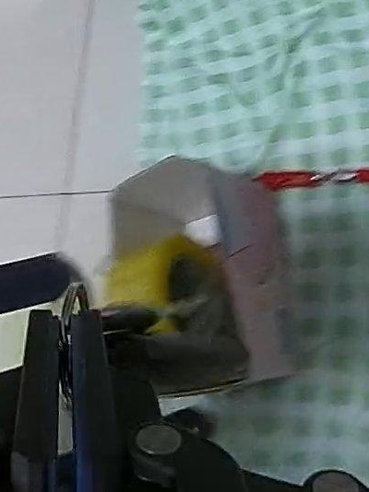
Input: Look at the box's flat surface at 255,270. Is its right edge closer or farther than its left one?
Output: Farther.
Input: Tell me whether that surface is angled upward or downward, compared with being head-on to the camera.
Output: Up.
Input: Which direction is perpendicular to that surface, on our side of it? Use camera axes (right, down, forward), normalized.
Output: (0.82, -0.26, -0.51)
